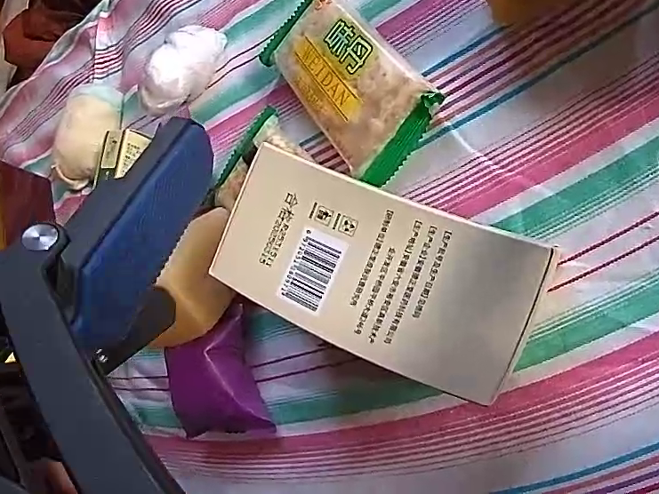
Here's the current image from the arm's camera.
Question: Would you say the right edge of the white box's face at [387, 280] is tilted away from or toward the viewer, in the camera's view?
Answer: toward the viewer

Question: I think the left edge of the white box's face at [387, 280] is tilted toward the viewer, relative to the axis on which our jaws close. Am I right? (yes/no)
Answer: no

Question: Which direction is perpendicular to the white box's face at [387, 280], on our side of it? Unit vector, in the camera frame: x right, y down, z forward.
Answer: (-0.41, -0.05, -0.91)

